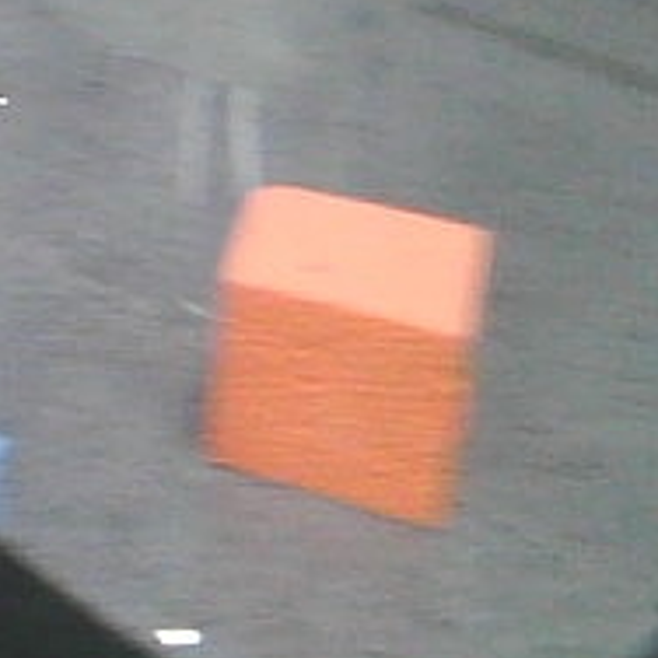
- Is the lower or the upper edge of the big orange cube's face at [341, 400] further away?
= Lower
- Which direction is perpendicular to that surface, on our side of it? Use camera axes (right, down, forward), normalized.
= x=-0.17, y=0.50, z=-0.85
